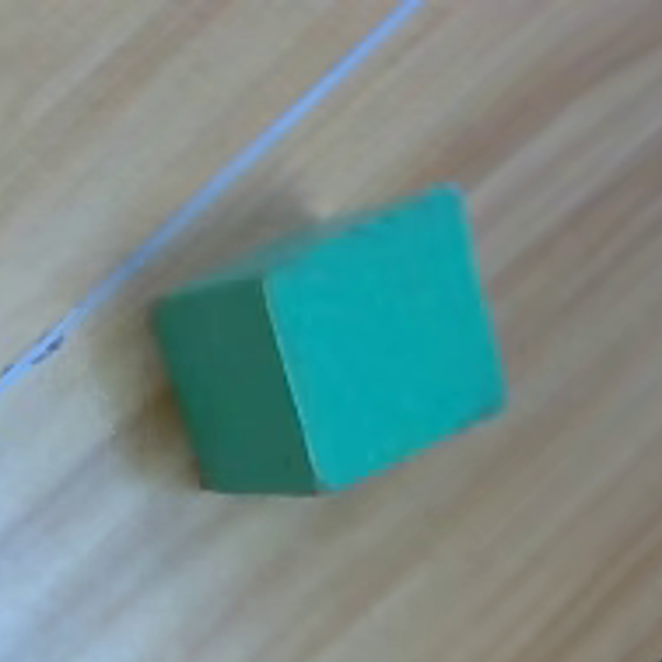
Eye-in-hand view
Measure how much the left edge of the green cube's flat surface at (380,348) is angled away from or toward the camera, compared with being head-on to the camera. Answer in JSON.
{"direction": "toward", "degrees": 35}
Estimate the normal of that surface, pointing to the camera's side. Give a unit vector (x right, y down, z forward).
[0.54, -0.08, -0.84]
